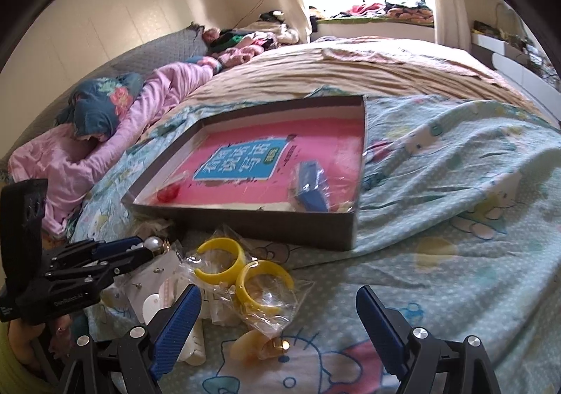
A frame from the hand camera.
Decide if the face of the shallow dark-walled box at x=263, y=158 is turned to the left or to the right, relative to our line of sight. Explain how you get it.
Normal (right, down, forward): (-0.28, -0.70, -0.66)
Result: To the left
